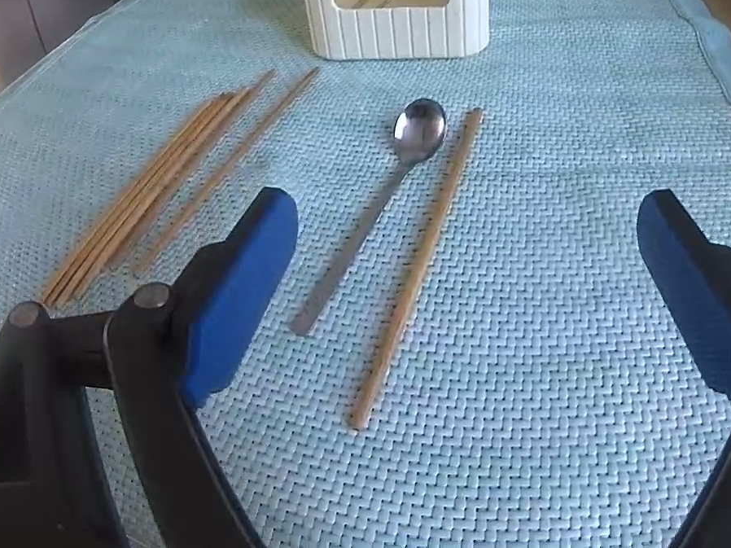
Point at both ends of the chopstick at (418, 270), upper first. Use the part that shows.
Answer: (478, 108) and (355, 429)
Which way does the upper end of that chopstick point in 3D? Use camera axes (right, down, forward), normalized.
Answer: (0.37, -0.78, 0.50)
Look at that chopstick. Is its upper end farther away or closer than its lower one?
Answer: farther away
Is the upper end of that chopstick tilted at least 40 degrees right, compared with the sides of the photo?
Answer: no
